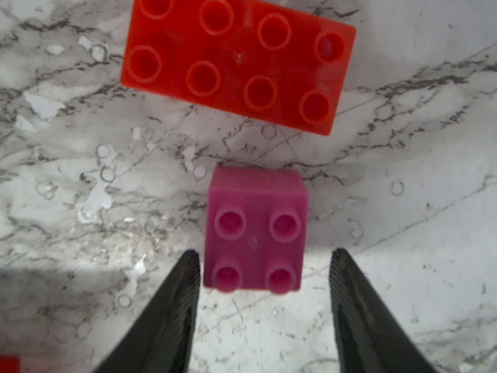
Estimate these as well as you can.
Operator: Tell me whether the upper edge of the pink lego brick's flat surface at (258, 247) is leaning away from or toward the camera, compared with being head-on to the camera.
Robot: Toward the camera.
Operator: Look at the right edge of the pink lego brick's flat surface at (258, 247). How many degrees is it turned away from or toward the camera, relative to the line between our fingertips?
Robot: 4° away from the camera.
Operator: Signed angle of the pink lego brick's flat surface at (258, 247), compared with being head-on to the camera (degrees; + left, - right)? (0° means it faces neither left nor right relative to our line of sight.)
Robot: -3
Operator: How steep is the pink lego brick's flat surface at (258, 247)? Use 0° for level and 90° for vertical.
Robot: 2°.
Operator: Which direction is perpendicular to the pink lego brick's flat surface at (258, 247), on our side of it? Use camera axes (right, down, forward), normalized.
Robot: [0.01, 0.35, -0.94]
